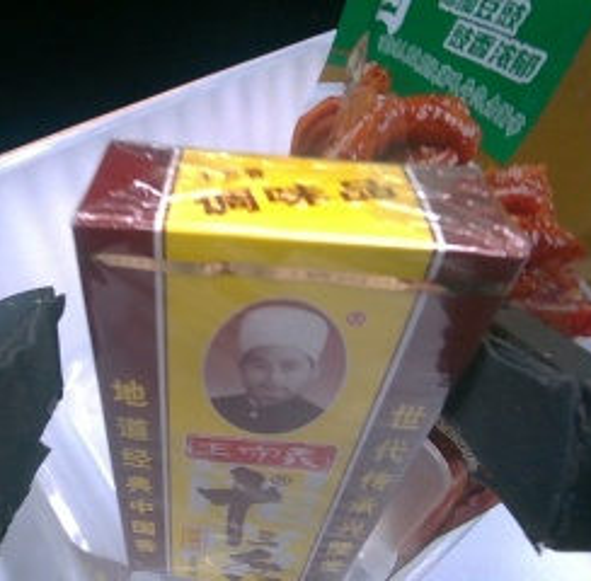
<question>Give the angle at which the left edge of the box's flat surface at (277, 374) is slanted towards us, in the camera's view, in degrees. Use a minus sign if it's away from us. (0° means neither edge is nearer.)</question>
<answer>3</answer>
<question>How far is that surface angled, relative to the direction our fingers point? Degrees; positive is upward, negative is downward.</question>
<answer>-24</answer>
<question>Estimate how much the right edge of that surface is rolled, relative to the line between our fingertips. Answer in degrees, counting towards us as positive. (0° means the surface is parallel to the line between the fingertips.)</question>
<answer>4</answer>
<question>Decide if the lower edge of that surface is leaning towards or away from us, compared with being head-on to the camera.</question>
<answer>away</answer>
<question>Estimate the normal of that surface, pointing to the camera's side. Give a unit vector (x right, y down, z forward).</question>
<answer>(0.06, 0.67, -0.74)</answer>
